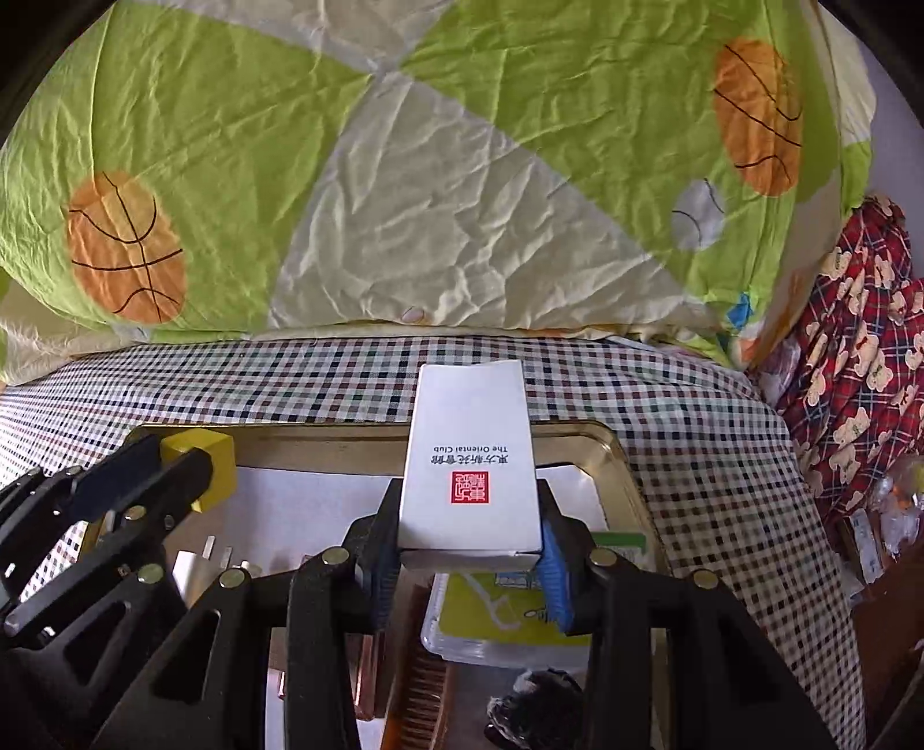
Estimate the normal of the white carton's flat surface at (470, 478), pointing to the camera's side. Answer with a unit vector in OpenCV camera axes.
[0.00, -0.68, -0.73]
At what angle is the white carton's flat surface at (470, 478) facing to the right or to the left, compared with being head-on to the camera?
To the right by 1 degree
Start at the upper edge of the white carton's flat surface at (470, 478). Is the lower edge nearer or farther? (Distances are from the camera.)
Nearer
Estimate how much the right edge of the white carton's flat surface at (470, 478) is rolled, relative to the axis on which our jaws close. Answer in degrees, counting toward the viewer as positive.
0
